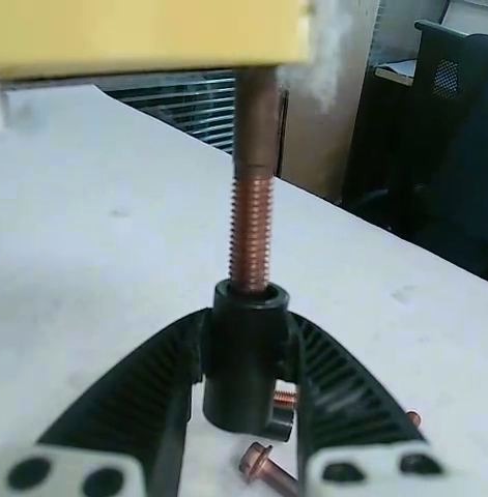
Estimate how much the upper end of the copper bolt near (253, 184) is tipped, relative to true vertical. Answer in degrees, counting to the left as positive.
9
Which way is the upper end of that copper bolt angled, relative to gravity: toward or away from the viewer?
Away.
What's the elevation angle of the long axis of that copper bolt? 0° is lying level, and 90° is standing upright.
74 degrees.
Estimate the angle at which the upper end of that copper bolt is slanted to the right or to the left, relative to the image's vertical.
3 degrees right.
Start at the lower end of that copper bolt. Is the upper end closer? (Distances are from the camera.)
Yes.
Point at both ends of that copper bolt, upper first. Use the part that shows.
(258, 67) and (247, 293)
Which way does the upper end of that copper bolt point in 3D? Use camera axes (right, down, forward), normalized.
[0.04, -0.96, -0.29]
